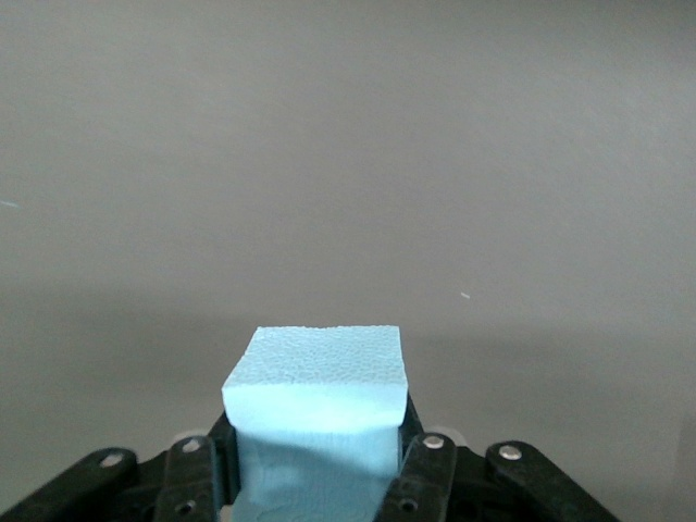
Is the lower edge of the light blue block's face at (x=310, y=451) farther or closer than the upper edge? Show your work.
Normal (right, down, forward): (-0.05, 0.15, -0.99)
Result: Farther
